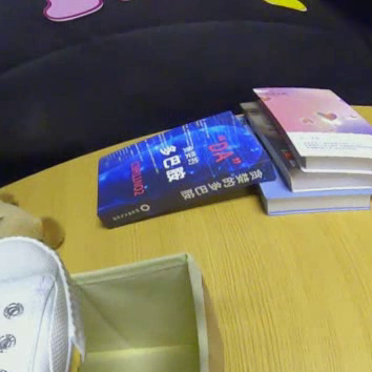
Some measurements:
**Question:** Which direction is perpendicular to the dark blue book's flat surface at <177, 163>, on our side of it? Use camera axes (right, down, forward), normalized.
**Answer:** (-0.37, -0.70, -0.61)

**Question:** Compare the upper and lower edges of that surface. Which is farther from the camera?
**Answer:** Upper

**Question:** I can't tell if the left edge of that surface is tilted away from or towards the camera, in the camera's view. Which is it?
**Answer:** Away

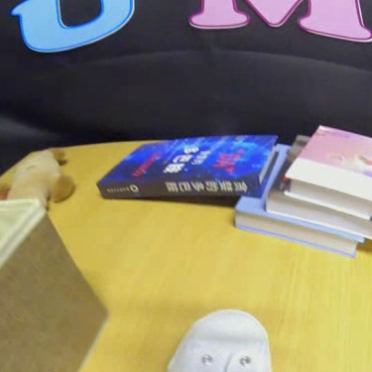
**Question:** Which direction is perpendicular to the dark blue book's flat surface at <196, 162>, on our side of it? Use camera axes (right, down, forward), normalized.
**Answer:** (-0.23, -0.86, -0.45)

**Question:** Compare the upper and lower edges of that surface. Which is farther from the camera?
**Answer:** Upper

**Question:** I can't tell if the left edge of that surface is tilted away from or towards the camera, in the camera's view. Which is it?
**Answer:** Away

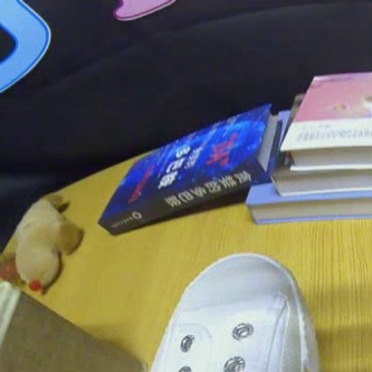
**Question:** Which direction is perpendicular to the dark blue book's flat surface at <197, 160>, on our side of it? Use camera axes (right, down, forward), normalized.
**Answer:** (-0.59, -0.70, -0.40)

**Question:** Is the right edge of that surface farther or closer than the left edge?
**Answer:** Closer

